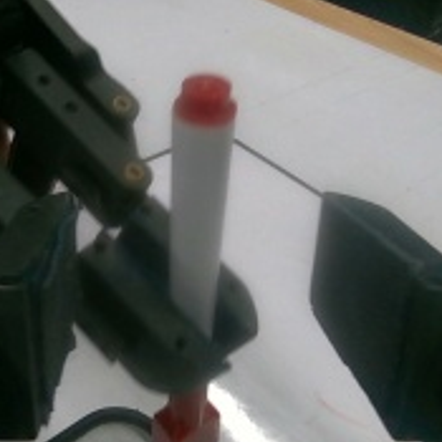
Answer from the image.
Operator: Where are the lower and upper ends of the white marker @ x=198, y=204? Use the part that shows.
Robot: x=189, y=333 and x=208, y=74
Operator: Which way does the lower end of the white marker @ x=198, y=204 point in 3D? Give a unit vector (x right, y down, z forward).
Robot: (-0.09, 0.81, 0.58)
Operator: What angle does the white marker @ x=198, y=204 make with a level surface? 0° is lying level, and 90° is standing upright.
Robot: 85°
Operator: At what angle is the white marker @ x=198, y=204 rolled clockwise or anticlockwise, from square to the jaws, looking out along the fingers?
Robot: 0°
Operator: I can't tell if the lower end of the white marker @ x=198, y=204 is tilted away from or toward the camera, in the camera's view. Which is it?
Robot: Away
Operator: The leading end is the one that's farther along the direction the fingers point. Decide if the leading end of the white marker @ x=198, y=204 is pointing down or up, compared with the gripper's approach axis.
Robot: Down
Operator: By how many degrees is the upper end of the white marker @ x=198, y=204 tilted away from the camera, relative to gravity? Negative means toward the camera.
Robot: 5
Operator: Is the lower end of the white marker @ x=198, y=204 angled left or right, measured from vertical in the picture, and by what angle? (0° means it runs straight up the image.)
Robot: 4° left
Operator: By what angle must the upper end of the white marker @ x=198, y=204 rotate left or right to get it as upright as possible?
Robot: Turn it 1° right
